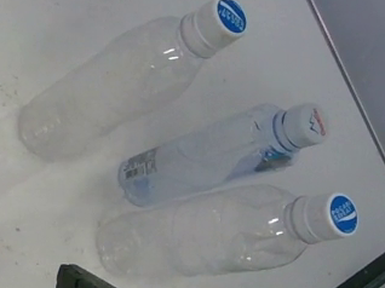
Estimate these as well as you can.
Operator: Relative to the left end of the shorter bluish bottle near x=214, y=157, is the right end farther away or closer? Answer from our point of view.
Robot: closer
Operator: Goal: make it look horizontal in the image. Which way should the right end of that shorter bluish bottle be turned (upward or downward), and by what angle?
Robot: turn it 20° down
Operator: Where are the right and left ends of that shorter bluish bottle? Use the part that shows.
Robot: x=325, y=117 and x=122, y=190
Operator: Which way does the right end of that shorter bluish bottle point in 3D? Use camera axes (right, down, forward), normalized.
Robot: [0.74, -0.31, -0.60]
